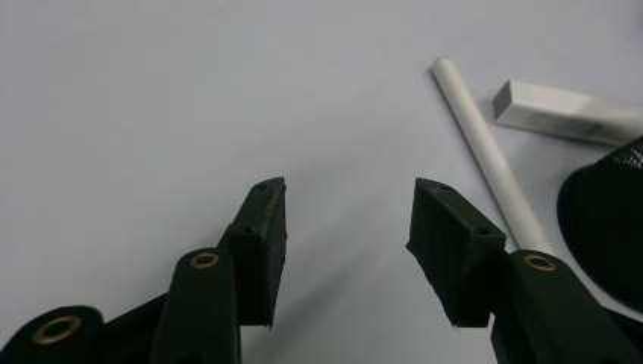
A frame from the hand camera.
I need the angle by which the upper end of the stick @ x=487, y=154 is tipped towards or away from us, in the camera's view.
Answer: 21° away.
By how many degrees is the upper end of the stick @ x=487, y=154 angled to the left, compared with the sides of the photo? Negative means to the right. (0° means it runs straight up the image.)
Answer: 27
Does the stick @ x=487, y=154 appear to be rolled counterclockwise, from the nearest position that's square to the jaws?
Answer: Yes.
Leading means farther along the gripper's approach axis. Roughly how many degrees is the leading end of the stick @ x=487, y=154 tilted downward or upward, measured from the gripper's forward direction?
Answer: 48° up.
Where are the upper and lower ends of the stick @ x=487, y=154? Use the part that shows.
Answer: x=438, y=57 and x=540, y=258
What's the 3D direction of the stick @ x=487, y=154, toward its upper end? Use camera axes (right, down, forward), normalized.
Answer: (-0.23, -0.88, 0.41)
